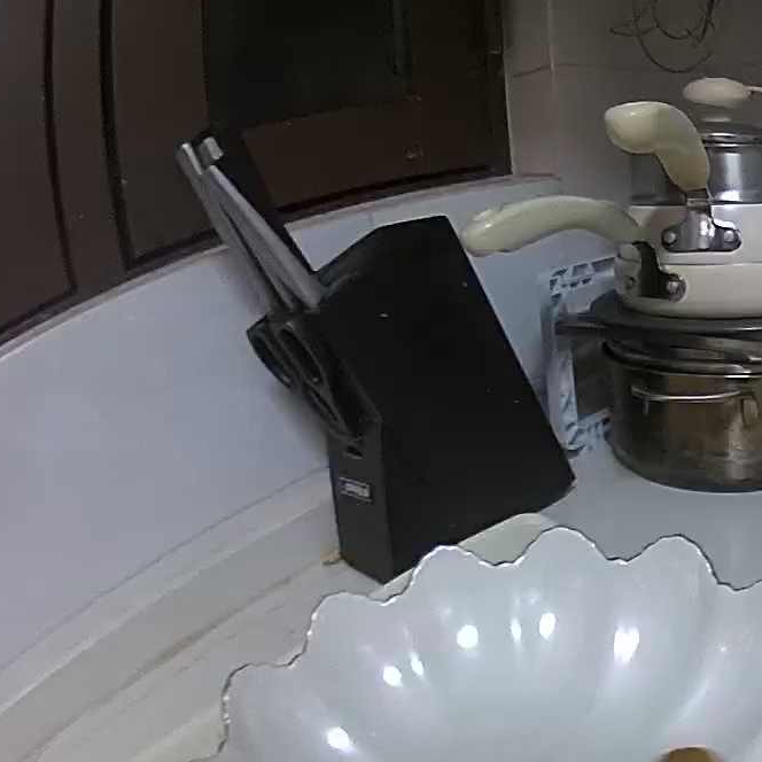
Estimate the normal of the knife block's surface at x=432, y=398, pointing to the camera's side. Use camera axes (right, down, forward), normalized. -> [0.48, 0.09, -0.87]
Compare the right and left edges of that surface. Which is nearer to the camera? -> left
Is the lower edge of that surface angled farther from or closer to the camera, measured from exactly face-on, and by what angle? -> farther by 8 degrees
